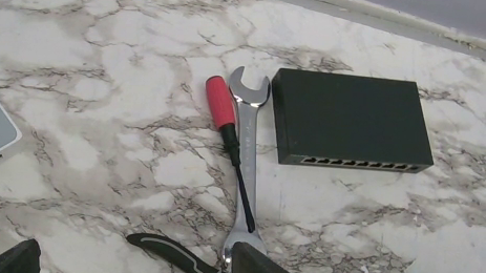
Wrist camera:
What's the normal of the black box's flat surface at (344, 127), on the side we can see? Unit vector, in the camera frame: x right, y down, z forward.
x=0.31, y=-0.45, z=-0.84
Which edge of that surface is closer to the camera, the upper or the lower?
The lower edge
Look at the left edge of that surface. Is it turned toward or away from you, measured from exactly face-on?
Toward me
